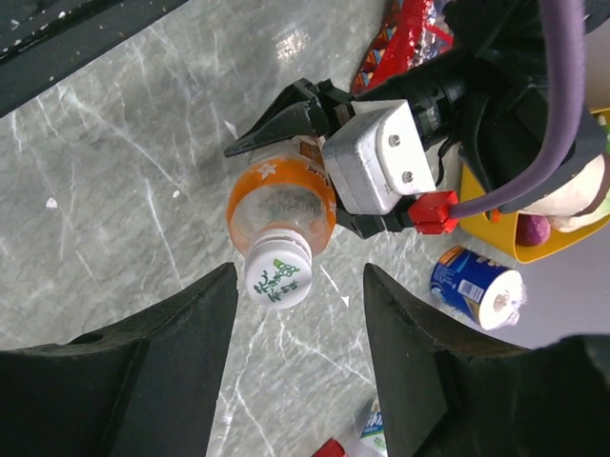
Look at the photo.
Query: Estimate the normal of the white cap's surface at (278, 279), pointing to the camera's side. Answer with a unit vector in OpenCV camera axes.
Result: x=0.10, y=0.42, z=-0.90
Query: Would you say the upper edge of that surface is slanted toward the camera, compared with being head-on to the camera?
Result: yes
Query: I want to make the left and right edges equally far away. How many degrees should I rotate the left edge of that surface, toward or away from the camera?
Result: turn it 3 degrees away from the camera
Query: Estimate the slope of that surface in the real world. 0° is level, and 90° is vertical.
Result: 24 degrees
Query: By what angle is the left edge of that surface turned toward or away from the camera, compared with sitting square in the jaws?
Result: 7 degrees toward
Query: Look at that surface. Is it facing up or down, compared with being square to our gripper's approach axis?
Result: up
